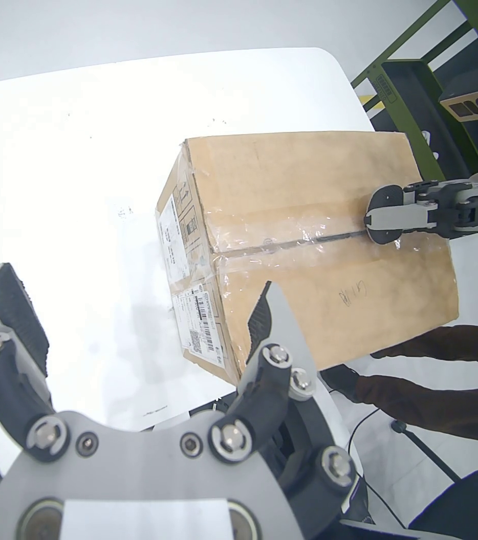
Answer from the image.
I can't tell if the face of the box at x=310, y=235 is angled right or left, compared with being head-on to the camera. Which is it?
right
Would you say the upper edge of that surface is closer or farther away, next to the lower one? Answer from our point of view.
farther away
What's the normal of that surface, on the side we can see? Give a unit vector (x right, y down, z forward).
(0.49, -0.15, -0.86)
